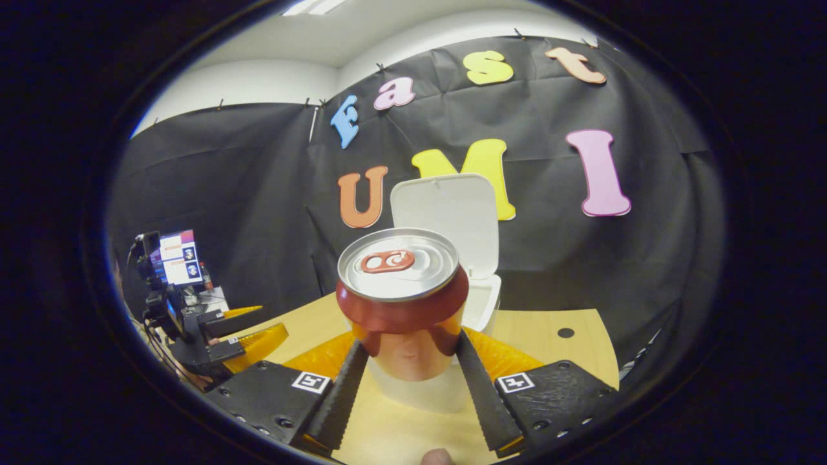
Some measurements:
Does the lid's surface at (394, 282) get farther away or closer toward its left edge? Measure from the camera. farther away
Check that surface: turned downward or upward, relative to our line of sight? up
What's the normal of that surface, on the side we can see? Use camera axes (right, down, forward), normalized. x=-0.07, y=-0.76, z=-0.65
